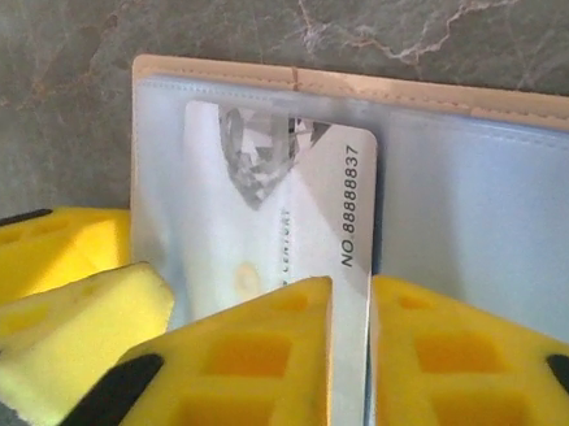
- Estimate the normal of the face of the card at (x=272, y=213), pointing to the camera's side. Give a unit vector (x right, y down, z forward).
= [-0.66, 0.25, -0.71]
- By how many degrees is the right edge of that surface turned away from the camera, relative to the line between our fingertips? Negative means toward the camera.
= -34
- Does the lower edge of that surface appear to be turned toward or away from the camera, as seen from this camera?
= away
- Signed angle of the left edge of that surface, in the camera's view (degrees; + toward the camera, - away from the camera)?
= -44
